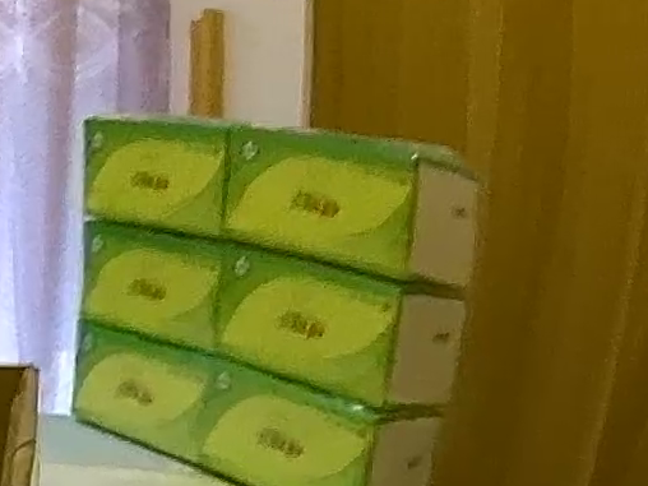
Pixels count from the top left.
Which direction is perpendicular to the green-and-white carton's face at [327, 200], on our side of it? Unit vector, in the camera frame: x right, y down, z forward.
[-0.52, -0.04, -0.85]

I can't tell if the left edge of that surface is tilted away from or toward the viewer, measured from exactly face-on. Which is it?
Away

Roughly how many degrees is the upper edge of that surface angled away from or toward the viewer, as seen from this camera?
5 degrees away

